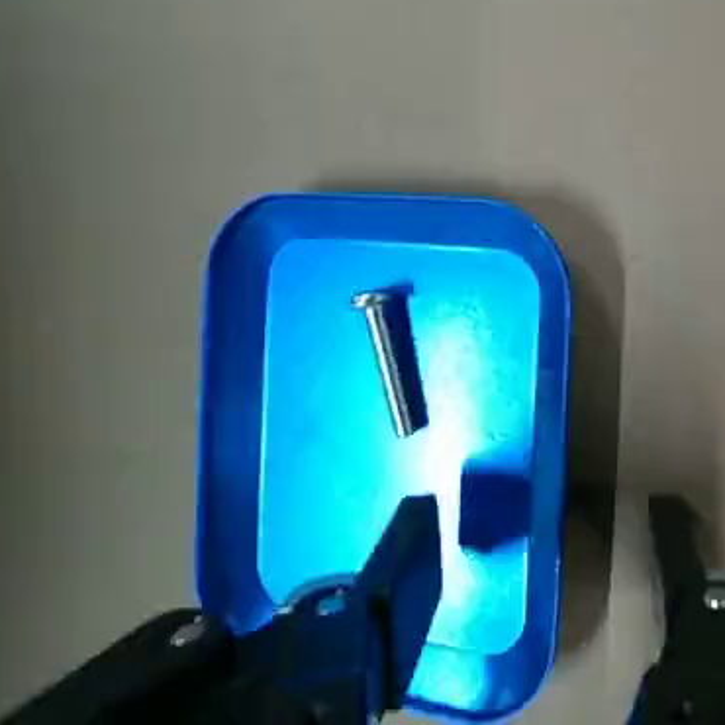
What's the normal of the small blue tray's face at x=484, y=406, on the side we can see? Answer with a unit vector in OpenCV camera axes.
(-0.56, 0.12, -0.82)
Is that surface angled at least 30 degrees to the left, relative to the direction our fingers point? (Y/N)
N
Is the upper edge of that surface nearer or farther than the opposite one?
Nearer.
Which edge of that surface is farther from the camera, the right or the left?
Left.
